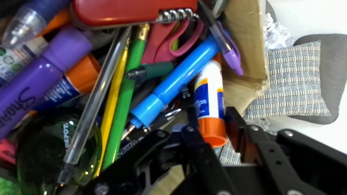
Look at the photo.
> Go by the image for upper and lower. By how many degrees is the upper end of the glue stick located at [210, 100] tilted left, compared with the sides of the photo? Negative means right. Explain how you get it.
Ends: upper [208, 54]; lower [212, 147]
Result: 3
